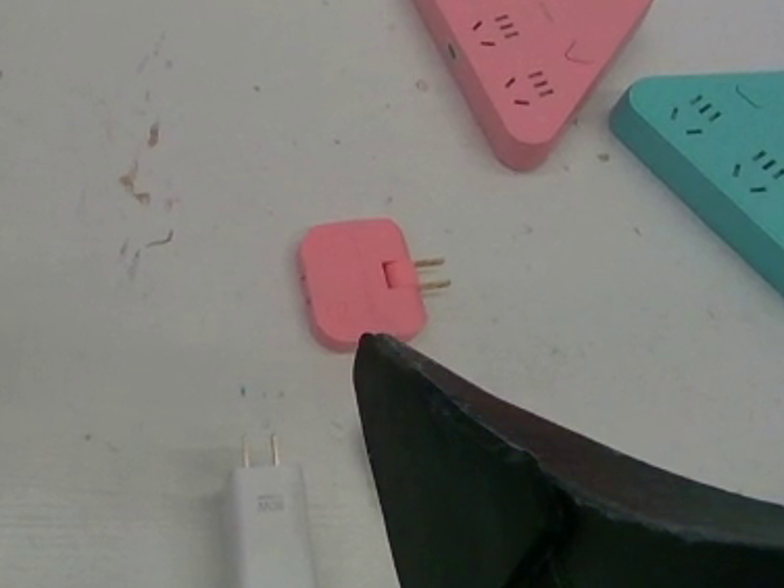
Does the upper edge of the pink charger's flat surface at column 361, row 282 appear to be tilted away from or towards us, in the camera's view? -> away
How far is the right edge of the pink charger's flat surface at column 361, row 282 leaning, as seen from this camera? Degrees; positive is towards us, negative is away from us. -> -14
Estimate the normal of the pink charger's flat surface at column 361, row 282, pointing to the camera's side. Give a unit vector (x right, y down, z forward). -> [0.26, -0.37, -0.89]
